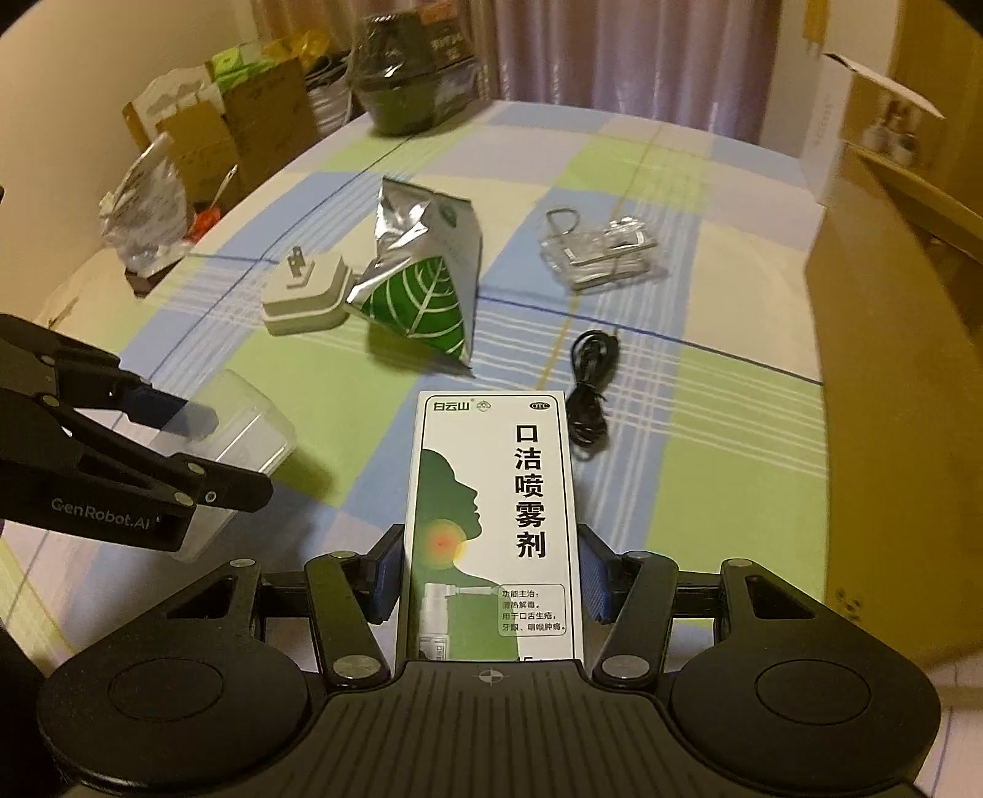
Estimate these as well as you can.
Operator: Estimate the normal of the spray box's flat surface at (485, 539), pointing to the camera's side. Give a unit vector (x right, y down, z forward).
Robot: (-0.02, -0.60, -0.80)
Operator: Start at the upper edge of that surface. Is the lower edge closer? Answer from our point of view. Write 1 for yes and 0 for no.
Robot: 1
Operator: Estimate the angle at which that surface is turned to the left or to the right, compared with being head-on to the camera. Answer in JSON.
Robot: {"direction": "left", "degrees": 2}
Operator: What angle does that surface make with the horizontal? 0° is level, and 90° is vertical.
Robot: 3 deg
